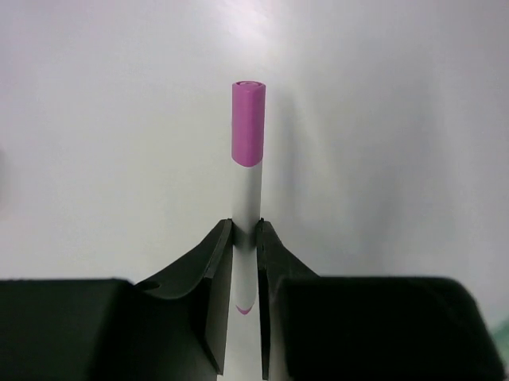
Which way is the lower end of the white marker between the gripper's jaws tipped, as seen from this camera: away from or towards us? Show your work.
Ends: lower (243, 313); upper (250, 81)
Axis, upper to lower (right, down, forward): x=-0.04, y=0.86, z=0.51
Result: away
